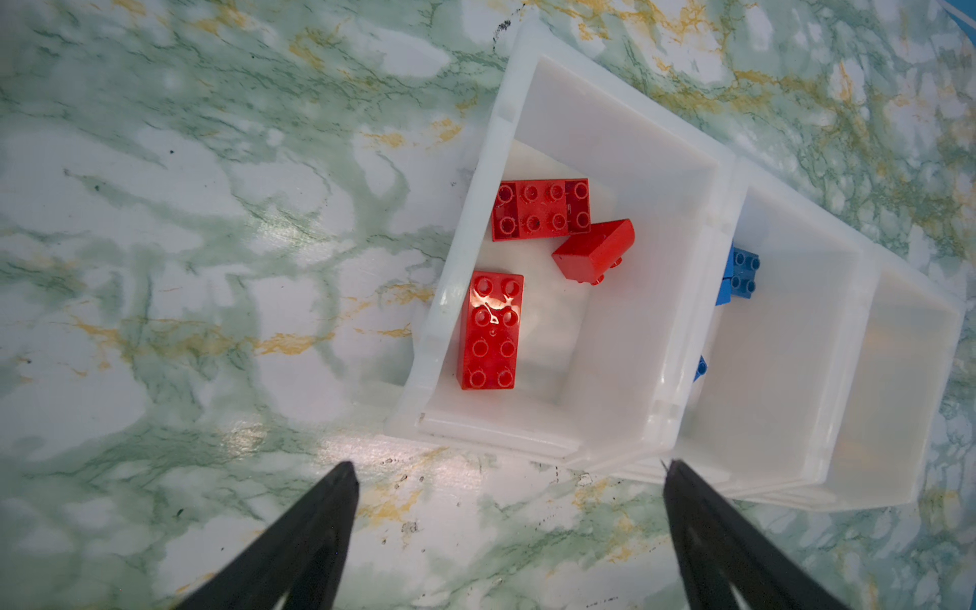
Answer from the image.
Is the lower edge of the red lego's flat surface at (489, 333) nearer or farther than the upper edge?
Farther.
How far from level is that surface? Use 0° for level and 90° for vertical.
1 degree.
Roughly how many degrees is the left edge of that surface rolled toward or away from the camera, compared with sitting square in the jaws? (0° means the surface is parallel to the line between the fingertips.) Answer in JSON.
{"direction": "toward", "degrees": 18}
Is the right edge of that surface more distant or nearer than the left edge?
More distant.
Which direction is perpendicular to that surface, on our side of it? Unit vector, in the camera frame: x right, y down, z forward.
x=0.27, y=0.12, z=-0.96
